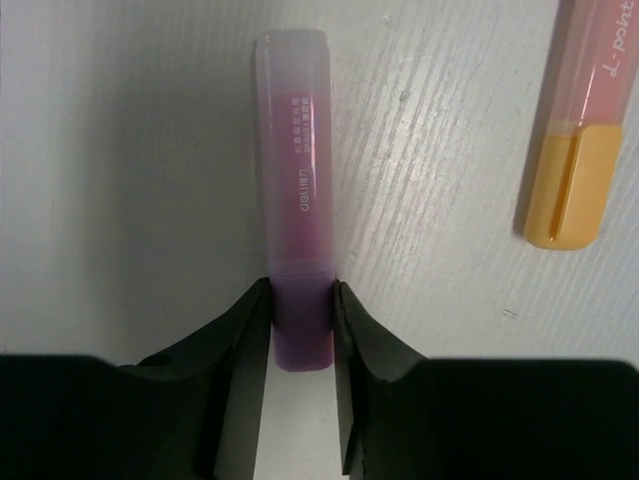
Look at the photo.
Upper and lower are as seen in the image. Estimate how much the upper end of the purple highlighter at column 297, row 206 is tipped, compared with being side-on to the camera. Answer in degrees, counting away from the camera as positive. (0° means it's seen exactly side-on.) -9
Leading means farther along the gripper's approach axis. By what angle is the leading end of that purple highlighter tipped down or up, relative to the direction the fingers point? 52° up
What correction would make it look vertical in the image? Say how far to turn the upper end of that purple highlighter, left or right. turn it 2° right
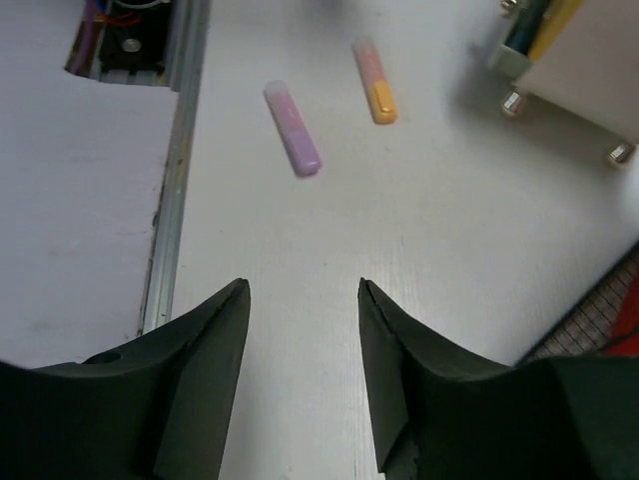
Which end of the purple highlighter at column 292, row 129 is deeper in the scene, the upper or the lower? the upper end
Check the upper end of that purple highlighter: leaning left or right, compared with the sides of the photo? left
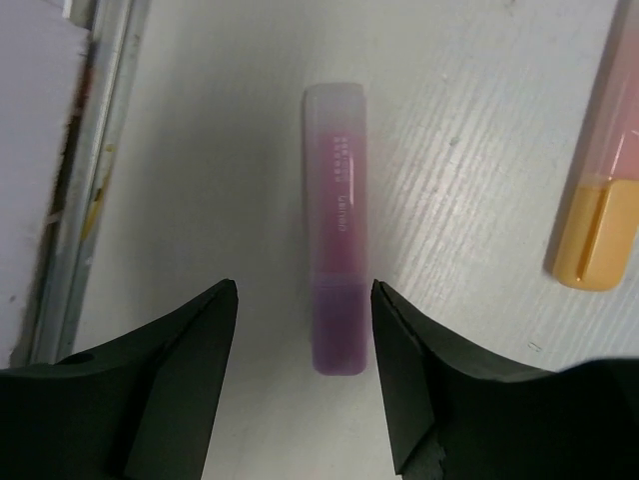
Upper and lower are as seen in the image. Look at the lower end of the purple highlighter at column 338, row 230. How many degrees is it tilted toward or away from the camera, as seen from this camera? 3° away from the camera
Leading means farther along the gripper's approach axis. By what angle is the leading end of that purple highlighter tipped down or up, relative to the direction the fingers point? 44° up
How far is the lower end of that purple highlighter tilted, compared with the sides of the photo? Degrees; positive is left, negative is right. -1
